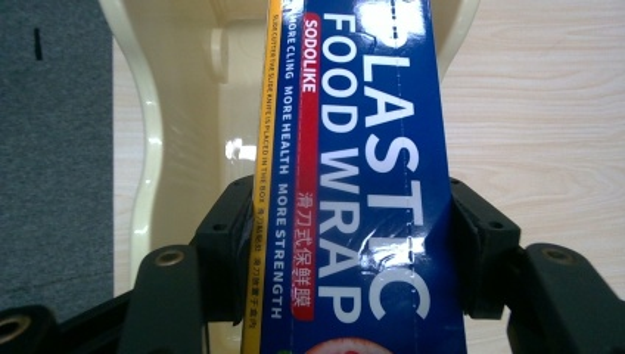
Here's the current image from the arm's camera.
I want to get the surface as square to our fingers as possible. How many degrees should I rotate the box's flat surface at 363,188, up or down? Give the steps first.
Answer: Normal (right, down, forward): [0.04, -0.32, -0.95]
Fingers: [0.00, -0.30, 0.95]
Result: turn it 36° down
